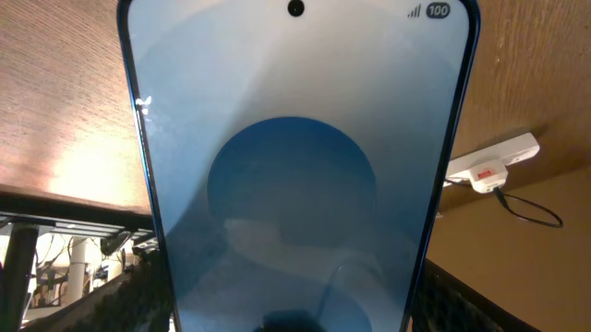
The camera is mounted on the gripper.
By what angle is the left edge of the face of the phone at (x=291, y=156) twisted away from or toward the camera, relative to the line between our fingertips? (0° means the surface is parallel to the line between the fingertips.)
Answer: 1 deg away
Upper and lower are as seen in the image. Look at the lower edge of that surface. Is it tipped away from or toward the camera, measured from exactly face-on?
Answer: Away
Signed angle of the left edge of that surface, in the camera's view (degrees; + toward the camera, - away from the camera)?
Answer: -2
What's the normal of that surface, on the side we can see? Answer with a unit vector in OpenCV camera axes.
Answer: (-0.02, 0.37, -0.93)
